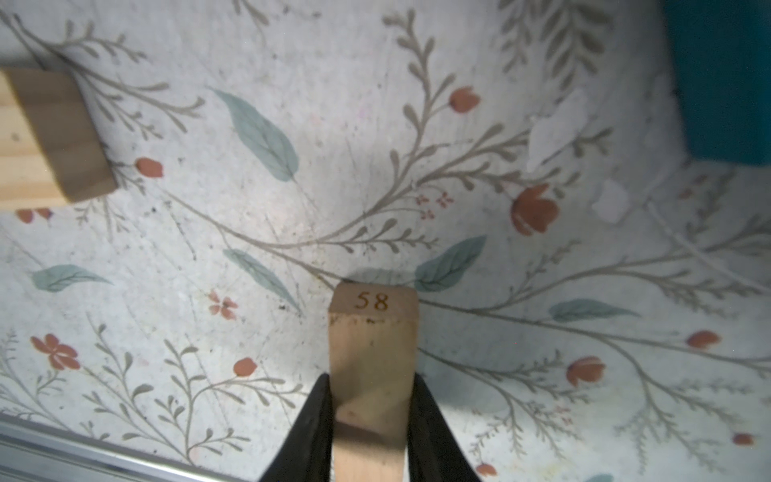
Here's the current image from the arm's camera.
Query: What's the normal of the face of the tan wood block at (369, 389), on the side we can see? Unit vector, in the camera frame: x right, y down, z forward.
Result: [-0.05, 0.34, -0.94]
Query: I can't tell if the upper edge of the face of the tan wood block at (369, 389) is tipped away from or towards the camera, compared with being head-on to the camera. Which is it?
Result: Towards
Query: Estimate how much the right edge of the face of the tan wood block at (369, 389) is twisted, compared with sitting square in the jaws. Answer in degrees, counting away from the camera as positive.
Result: -6
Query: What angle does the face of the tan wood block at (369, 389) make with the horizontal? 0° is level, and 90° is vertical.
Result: 3°
